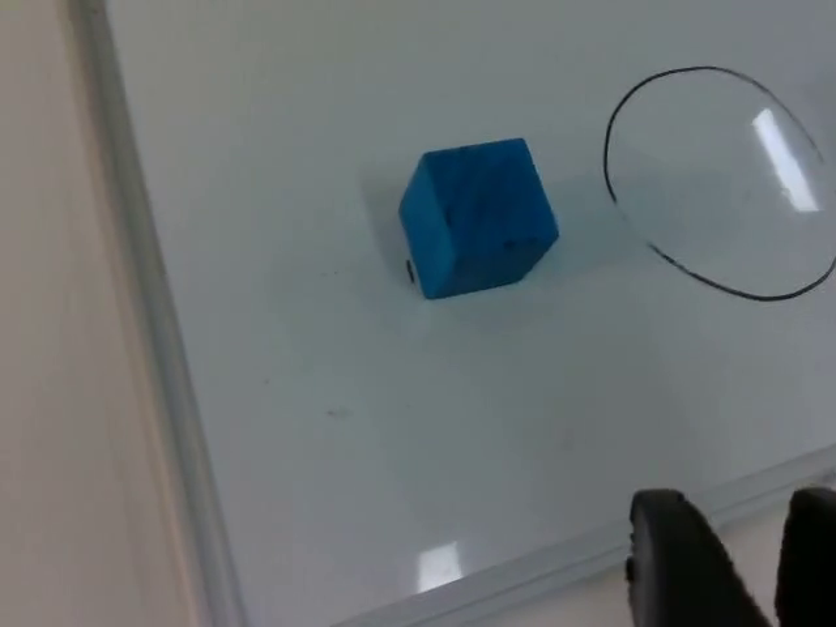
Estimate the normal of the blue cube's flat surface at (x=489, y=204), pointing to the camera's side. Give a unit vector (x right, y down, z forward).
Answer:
(0.20, -0.36, -0.91)
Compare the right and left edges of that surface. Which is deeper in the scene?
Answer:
right
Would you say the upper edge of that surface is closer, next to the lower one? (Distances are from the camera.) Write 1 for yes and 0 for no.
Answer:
0
